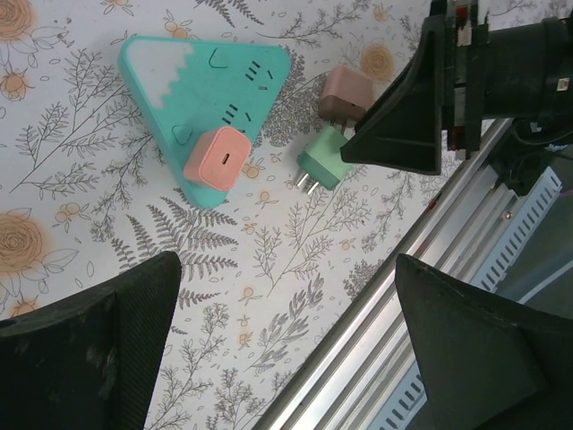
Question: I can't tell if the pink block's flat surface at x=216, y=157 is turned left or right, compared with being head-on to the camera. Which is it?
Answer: Right.

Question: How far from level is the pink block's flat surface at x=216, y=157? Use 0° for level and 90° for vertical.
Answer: 12 degrees.

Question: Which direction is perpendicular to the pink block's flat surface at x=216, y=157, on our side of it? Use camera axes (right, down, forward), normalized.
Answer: x=0.49, y=0.11, z=-0.86

